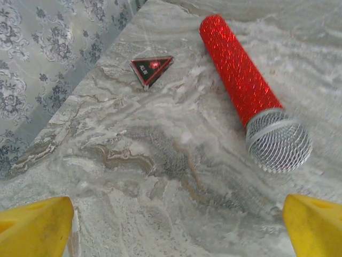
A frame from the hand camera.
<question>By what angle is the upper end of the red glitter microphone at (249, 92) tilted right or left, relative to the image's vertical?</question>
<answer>29° left</answer>
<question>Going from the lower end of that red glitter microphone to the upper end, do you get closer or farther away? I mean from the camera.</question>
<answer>farther away</answer>
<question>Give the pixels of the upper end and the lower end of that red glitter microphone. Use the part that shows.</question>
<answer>(207, 16) and (291, 169)</answer>
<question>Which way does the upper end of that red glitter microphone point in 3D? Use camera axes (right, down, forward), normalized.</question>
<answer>x=-0.13, y=-0.76, z=0.63</answer>
